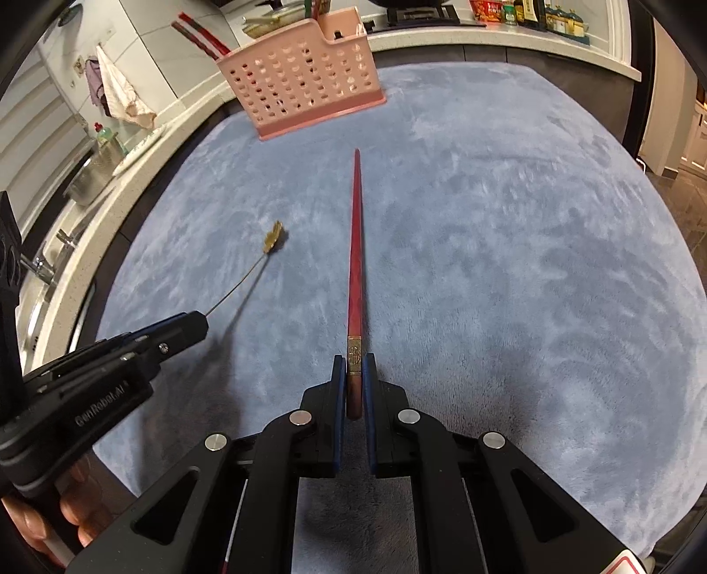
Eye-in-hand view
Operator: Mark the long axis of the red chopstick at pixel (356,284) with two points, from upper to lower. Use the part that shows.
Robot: (358,149) and (354,419)
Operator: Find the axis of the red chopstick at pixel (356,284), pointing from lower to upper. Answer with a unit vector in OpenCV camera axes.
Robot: (0.02, -0.80, 0.60)
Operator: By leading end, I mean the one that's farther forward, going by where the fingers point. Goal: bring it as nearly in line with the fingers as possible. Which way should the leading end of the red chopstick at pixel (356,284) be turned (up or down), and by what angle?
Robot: Turn it 40 deg down.
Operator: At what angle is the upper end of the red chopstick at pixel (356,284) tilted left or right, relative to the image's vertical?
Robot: 1 deg right.
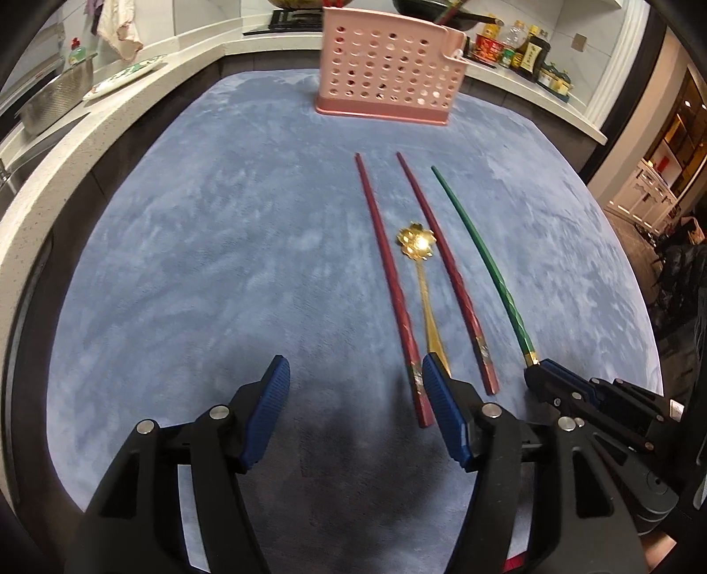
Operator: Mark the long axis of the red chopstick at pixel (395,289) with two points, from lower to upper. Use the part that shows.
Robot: (426,427) and (356,153)
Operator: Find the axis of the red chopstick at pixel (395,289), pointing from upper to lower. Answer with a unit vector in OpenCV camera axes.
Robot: (0.16, 0.87, -0.46)
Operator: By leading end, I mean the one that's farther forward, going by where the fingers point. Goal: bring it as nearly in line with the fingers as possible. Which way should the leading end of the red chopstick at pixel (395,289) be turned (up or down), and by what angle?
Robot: Turn it 47 deg down.
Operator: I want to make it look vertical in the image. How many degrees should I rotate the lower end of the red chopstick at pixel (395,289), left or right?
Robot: Turn it 14 deg left.
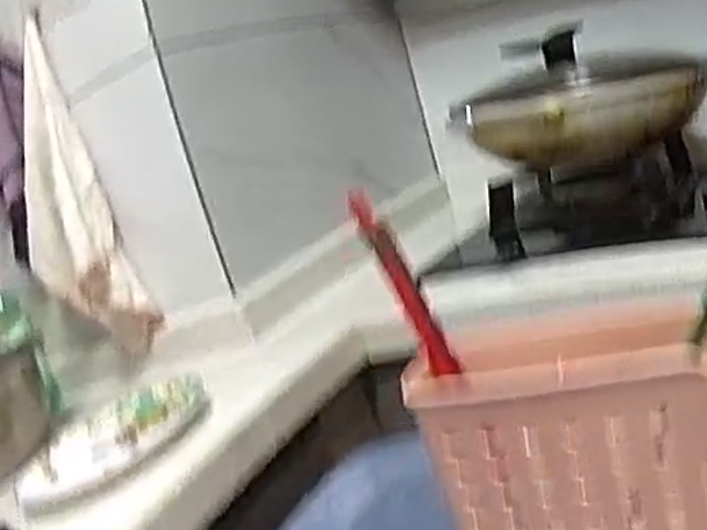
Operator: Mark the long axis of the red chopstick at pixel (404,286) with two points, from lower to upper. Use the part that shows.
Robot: (452,381) and (356,193)
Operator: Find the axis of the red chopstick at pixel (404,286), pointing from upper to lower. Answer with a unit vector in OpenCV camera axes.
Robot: (0.44, 0.86, -0.25)
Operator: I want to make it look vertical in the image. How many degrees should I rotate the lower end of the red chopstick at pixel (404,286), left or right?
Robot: Turn it 27 deg left.
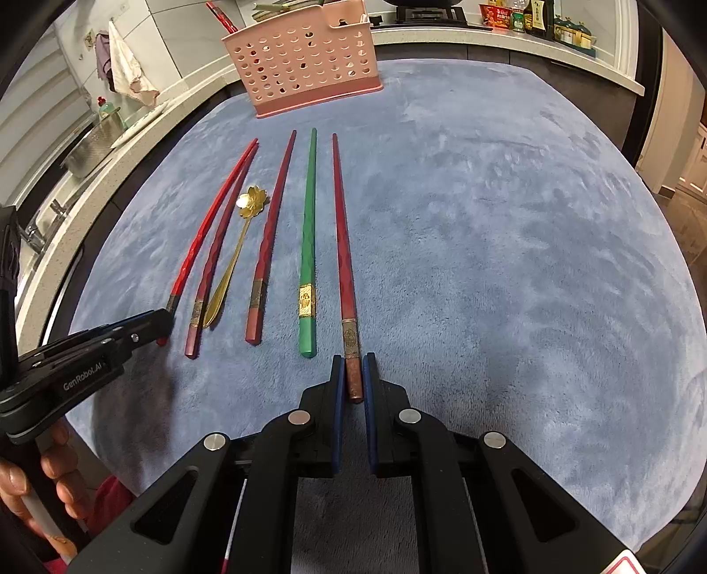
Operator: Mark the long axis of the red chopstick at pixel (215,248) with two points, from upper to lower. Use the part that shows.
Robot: (257,143) and (190,358)
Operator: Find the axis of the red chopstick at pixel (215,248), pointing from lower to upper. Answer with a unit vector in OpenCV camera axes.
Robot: (-0.04, -0.85, 0.53)
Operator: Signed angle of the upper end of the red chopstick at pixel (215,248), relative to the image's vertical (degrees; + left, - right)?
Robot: -17
